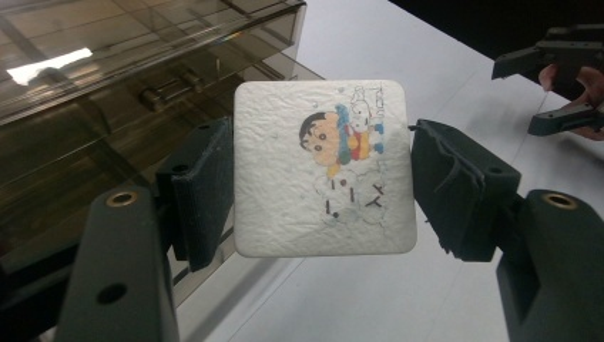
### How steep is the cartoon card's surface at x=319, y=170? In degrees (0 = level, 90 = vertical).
27°.

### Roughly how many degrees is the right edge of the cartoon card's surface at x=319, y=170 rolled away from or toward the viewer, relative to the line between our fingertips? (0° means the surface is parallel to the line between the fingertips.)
Away from the viewer by 1°.

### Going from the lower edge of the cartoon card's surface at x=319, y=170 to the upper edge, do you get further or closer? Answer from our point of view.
Further.

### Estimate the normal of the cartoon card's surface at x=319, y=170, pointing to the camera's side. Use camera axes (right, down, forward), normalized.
(0.02, -0.21, -0.98)

